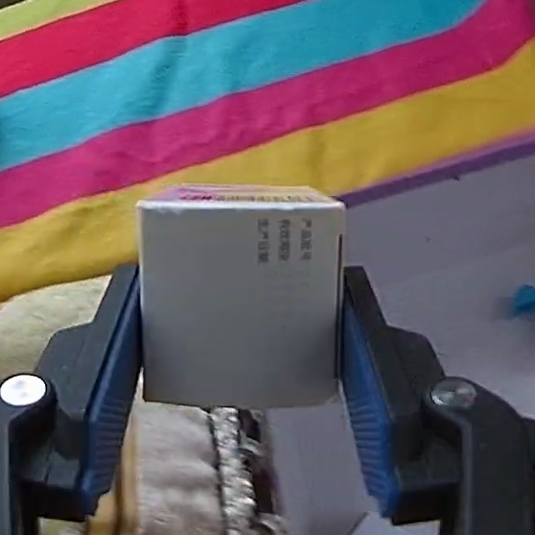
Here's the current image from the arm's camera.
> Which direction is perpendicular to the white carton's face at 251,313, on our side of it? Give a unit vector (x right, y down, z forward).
[0.06, 0.22, -0.97]
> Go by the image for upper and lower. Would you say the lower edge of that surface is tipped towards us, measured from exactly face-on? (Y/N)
N
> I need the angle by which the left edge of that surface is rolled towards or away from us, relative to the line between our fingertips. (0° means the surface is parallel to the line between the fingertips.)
1° towards
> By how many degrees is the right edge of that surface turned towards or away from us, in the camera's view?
2° away
